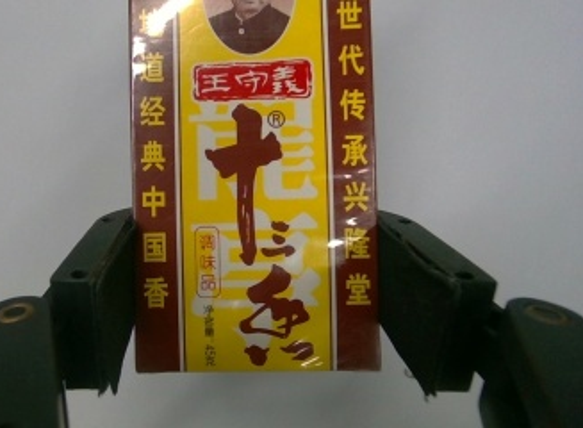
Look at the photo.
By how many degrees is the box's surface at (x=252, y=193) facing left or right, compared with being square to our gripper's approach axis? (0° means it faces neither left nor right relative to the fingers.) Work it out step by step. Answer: Normal (right, down, forward): x=0.15, y=-0.02, z=-0.99
Fingers: x=-0.19, y=-0.32, z=0.93
Result: Left by 3°.
